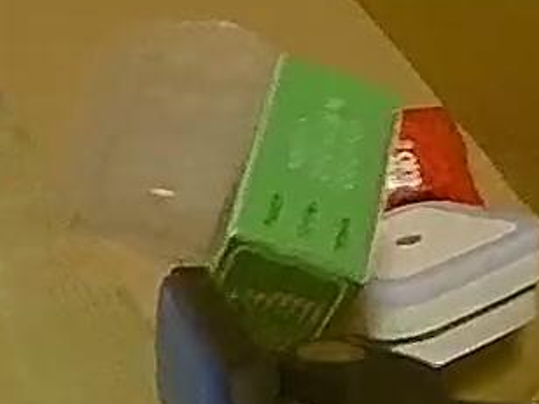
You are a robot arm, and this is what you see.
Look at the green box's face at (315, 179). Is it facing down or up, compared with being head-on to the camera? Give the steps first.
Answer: Normal (right, down, forward): (0.28, -0.57, -0.77)
Result: Up
